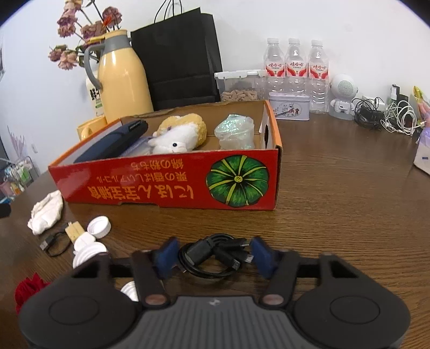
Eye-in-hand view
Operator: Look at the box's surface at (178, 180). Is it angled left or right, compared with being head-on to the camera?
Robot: left
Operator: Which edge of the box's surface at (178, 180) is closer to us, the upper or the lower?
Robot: upper
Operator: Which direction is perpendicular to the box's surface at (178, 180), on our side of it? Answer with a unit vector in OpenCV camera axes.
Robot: (-0.17, 0.57, -0.80)
